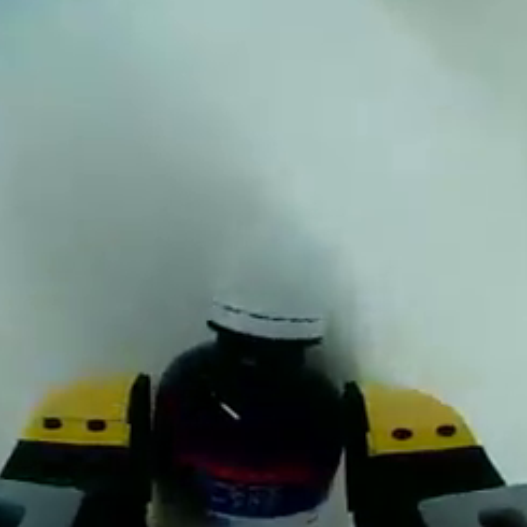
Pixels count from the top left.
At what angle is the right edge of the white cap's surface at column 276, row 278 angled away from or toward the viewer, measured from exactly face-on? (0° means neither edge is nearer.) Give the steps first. Normal (right, down, forward): x=-0.14, y=0.05, z=-0.99
Result: toward the viewer by 7 deg
